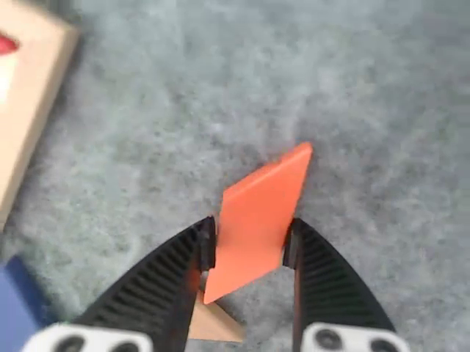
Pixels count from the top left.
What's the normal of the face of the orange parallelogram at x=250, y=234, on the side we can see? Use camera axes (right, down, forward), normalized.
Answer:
x=-0.01, y=0.44, z=-0.90
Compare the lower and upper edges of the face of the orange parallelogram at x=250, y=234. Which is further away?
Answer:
The lower edge.
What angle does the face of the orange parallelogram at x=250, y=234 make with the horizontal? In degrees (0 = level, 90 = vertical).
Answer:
2 degrees.
